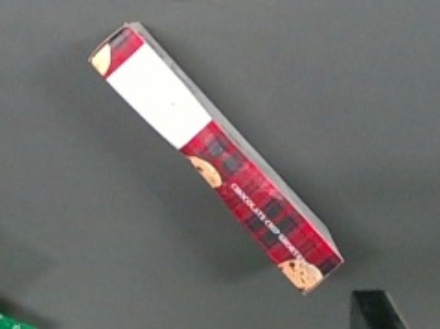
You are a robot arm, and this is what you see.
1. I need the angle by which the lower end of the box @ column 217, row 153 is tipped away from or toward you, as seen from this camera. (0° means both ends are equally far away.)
9° away.
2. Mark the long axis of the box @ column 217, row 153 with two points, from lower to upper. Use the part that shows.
column 329, row 274 and column 111, row 36
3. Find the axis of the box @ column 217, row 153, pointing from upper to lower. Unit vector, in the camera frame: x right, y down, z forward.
x=0.67, y=0.73, z=0.16
